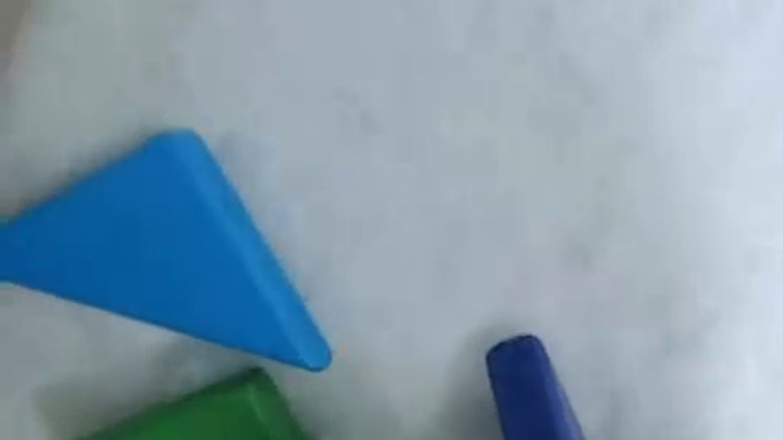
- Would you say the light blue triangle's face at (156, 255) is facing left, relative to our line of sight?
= yes
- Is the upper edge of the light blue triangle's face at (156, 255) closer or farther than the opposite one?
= closer
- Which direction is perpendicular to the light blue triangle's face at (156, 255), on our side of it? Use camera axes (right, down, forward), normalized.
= x=-0.15, y=0.09, z=-0.98
